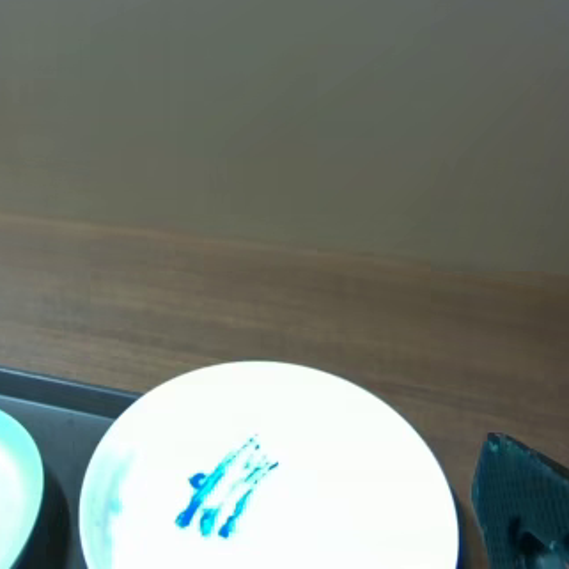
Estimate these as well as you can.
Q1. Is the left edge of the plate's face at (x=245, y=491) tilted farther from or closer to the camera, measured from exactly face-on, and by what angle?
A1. Closer by 2 deg

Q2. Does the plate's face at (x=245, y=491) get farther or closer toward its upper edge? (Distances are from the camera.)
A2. Farther

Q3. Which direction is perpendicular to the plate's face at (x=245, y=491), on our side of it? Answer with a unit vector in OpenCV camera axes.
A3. x=0.06, y=-0.80, z=-0.59

